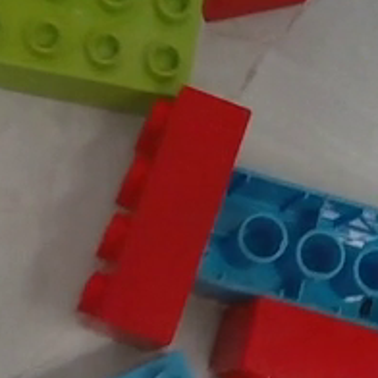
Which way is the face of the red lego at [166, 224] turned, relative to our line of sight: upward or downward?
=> Upward.
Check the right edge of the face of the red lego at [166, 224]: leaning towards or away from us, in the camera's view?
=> Away from us.
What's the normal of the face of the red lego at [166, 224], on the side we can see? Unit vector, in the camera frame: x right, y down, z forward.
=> x=0.21, y=-0.25, z=-0.94
